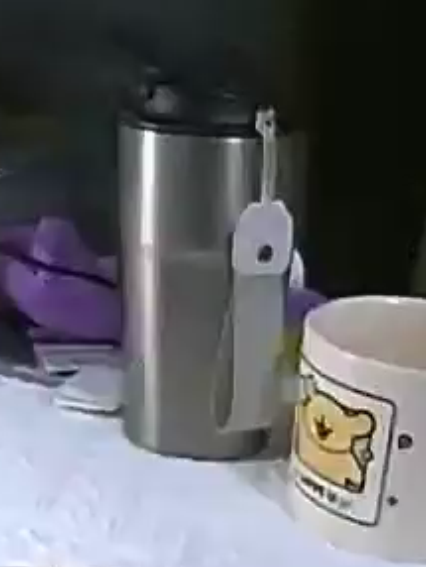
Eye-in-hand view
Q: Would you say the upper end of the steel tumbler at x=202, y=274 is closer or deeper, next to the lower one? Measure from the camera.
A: Closer.
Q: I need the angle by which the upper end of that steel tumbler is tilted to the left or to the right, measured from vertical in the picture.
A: 0 deg.
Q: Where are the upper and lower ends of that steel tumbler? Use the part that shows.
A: x=199, y=88 and x=201, y=460
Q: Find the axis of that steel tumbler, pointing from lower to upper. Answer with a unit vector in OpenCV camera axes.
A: (0.01, -0.96, -0.28)
